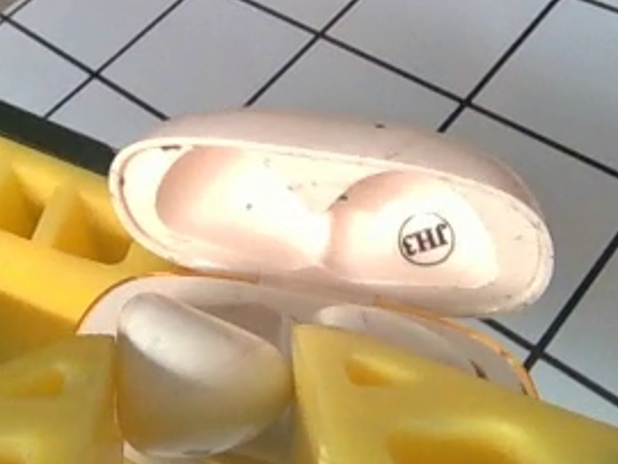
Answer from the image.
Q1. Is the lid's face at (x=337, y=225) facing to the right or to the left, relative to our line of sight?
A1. left

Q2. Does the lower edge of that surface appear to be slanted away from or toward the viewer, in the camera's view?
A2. away

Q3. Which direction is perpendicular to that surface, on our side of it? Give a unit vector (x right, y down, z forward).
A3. x=-0.18, y=0.37, z=-0.91

